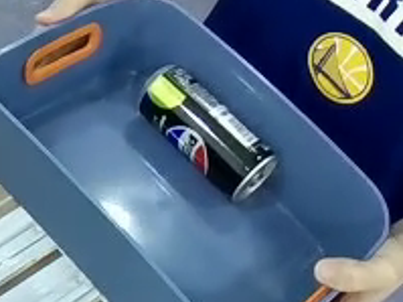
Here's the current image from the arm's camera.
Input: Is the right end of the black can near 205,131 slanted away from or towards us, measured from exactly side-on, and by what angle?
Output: towards us by 18 degrees
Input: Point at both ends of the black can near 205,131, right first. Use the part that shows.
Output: 259,186 and 149,78
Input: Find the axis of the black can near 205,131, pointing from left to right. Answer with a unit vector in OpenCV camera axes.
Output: x=0.67, y=0.68, z=-0.30
